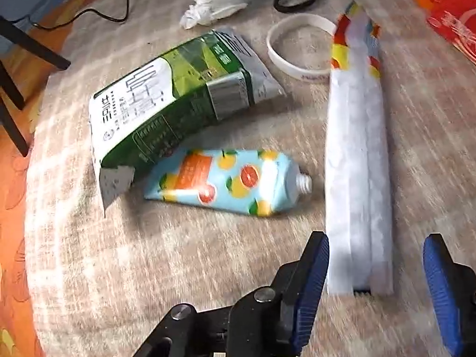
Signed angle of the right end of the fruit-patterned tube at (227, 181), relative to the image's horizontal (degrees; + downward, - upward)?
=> 2
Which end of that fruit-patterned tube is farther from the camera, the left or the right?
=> the left end
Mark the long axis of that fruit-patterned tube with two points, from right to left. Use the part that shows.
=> (311, 184) and (144, 177)
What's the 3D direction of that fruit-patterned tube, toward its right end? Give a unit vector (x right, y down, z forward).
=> x=0.93, y=0.03, z=-0.37
